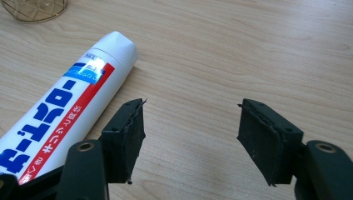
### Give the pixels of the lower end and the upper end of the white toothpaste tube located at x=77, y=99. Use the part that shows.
x=8, y=179 and x=129, y=39

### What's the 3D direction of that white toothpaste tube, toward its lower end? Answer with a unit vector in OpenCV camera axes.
(-0.47, 0.79, -0.39)

